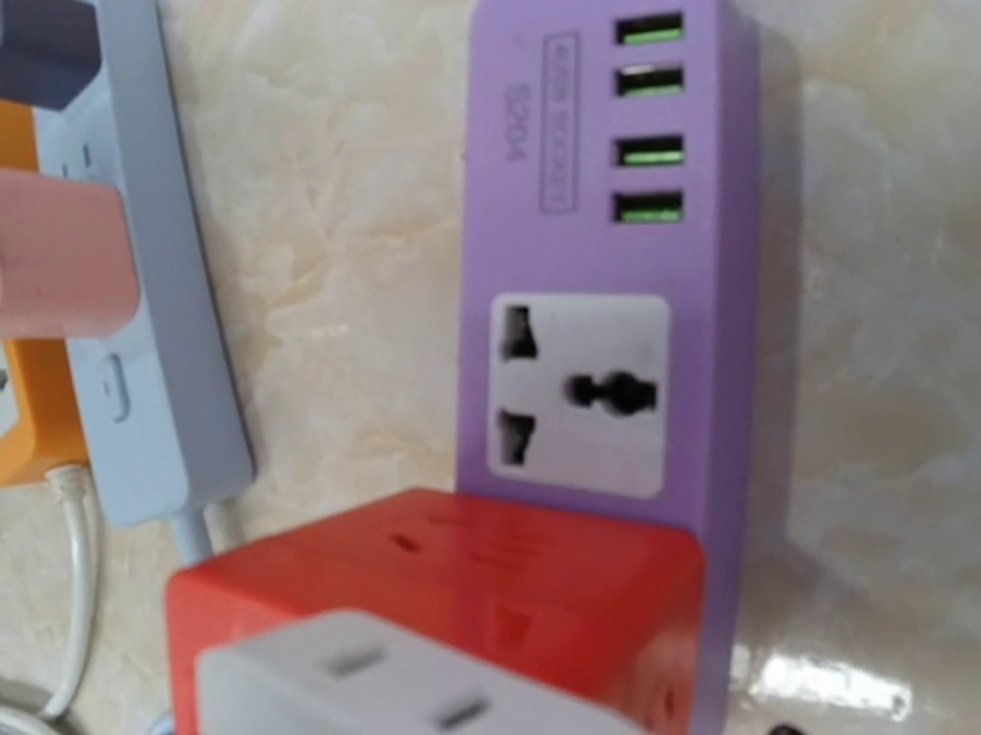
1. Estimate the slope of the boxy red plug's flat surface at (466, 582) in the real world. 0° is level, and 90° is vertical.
87°
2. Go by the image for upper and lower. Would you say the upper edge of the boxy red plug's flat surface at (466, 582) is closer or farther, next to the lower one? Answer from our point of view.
Farther
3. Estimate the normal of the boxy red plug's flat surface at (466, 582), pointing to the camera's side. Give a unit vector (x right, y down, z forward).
[0.06, -0.99, -0.14]
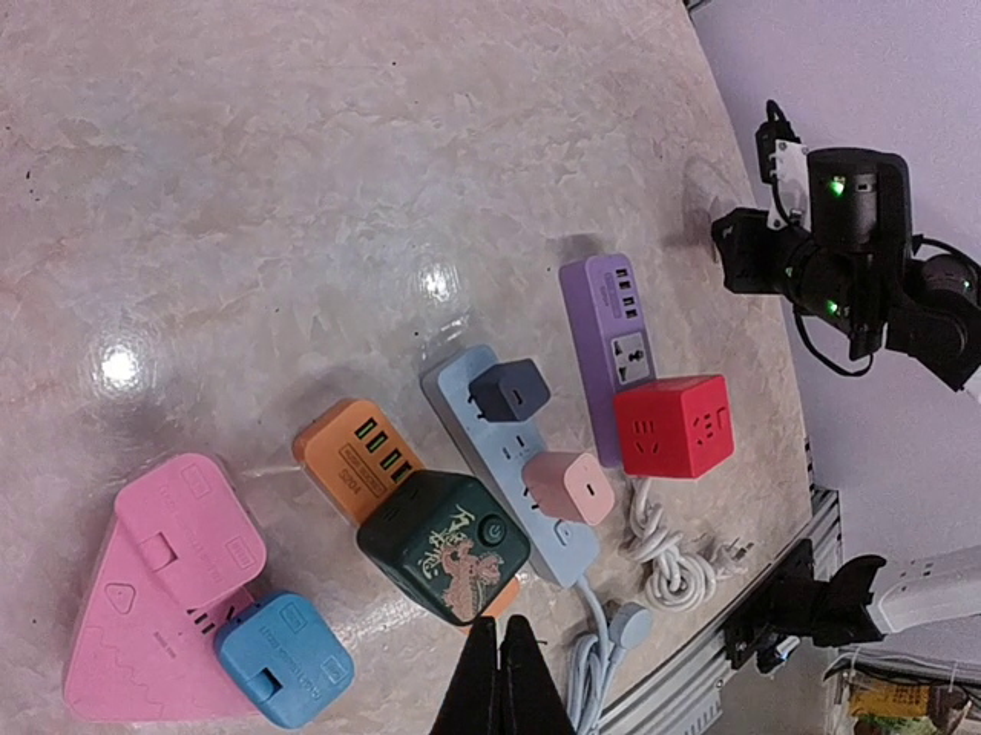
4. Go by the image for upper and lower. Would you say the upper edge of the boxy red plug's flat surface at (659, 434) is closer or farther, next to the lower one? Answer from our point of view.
Closer
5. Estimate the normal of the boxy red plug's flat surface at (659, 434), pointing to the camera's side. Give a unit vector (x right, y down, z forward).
[-0.78, 0.21, -0.59]
